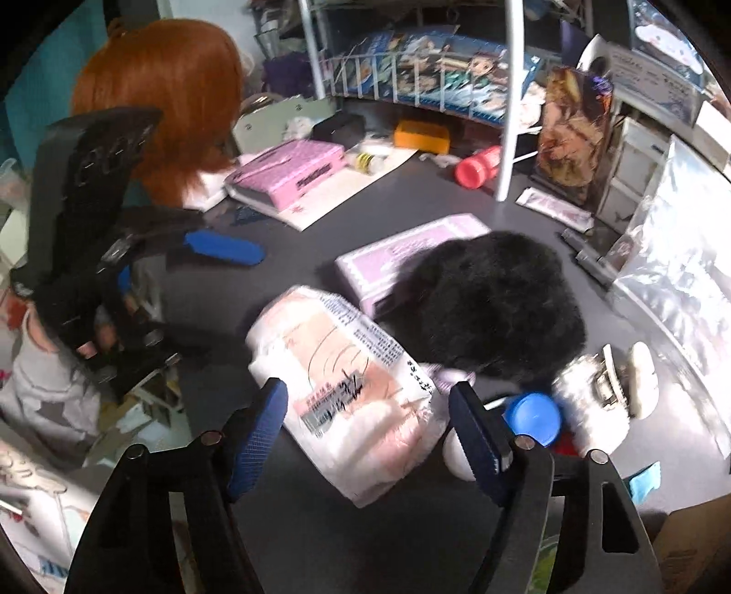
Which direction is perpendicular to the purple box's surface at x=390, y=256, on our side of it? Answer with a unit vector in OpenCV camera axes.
(-0.10, -0.61, -0.78)
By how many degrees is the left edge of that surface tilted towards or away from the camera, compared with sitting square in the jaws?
6° away from the camera.
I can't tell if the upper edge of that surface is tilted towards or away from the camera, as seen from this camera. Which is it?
Away from the camera.
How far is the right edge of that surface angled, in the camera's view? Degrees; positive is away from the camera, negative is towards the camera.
-3
